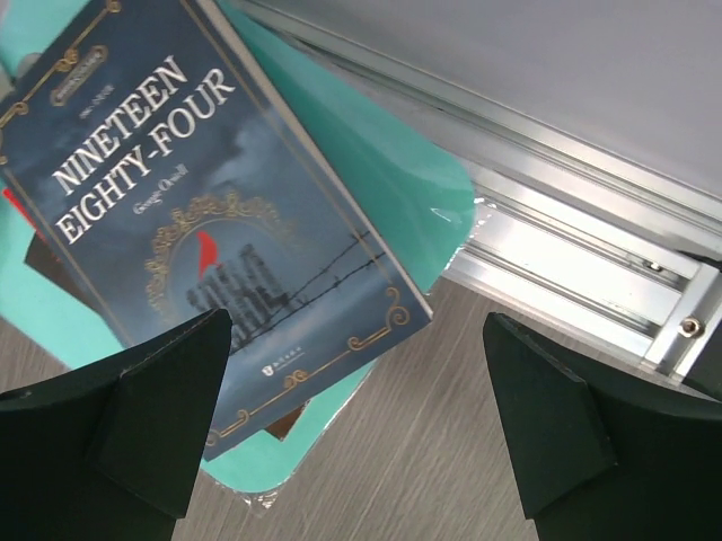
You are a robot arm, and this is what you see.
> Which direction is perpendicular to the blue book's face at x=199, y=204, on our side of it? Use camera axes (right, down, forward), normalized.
x=-0.21, y=0.18, z=-0.96
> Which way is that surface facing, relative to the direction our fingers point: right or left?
Left
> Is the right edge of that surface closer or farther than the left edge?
Closer
